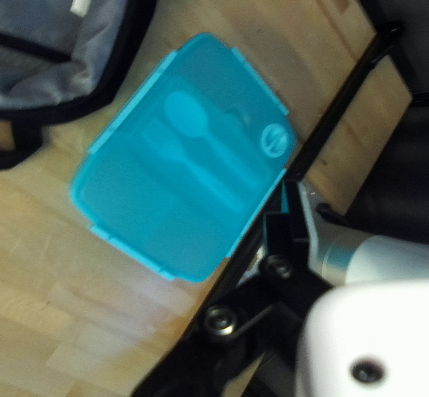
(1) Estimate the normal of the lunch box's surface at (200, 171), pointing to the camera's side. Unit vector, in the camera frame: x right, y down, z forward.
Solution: [0.50, 0.15, -0.85]
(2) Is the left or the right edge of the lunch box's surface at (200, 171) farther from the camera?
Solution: right
